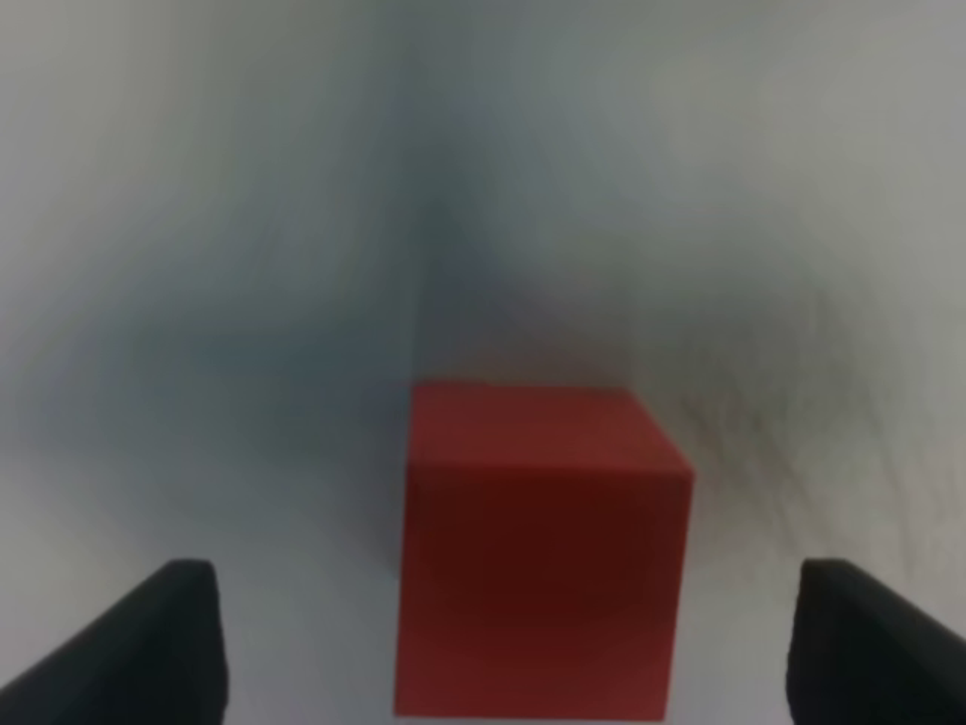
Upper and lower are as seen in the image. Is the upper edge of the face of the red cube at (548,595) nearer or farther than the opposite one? Nearer
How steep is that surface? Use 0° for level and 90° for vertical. 1°
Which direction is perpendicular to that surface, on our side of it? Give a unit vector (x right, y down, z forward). [0.06, 0.22, -0.97]
